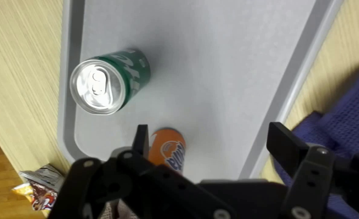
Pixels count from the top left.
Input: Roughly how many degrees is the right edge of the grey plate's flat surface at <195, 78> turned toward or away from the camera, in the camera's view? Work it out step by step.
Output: Normal (right, down, forward): x=-0.09, y=0.36, z=-0.93
Result: 1° toward
